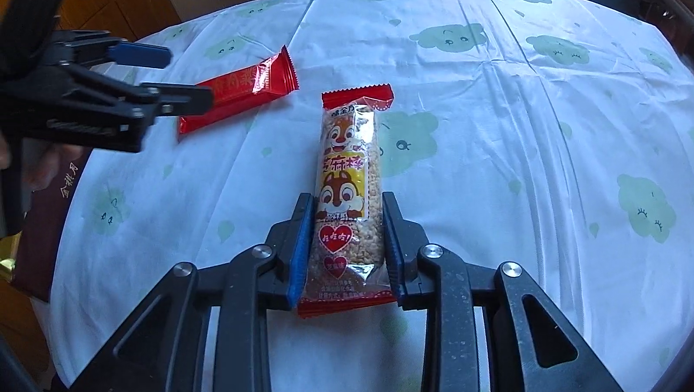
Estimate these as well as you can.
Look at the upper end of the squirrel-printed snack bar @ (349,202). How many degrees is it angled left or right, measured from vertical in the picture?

1° right.

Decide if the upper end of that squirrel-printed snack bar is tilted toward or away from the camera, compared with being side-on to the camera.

Away.

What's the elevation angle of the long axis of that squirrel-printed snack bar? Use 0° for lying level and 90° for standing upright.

2°.

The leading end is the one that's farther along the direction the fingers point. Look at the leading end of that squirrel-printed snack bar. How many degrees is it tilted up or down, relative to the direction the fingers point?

38° up.

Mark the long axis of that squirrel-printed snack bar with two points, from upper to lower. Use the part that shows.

(351,82) and (346,320)

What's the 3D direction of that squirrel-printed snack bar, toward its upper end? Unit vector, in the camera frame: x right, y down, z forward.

x=0.02, y=-0.92, z=0.40

